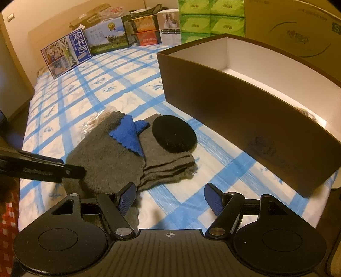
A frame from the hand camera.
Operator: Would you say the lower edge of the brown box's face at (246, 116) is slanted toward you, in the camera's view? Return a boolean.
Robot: False
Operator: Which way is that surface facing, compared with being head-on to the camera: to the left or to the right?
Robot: Left
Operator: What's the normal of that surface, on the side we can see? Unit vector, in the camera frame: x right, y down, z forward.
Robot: [-0.75, 0.56, -0.35]
